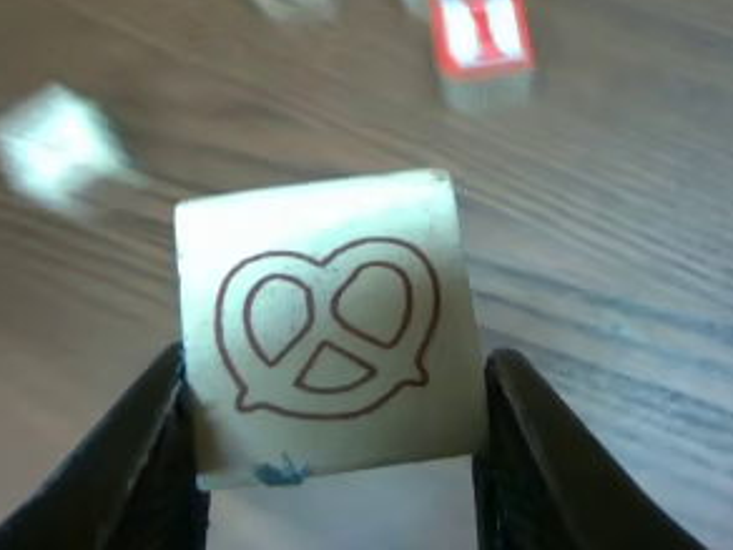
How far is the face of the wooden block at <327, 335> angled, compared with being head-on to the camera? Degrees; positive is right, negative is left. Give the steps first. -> Normal (right, down, forward): x=0.05, y=-0.10, z=-0.99
Result: 0
